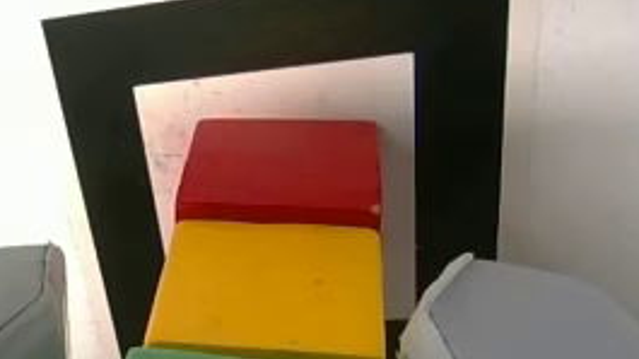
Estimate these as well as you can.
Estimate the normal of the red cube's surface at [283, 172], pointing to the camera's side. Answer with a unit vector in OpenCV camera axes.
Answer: (0.04, -0.88, -0.47)
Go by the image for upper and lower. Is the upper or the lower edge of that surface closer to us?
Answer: Lower.
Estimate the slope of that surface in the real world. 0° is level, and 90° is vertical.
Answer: 89°.
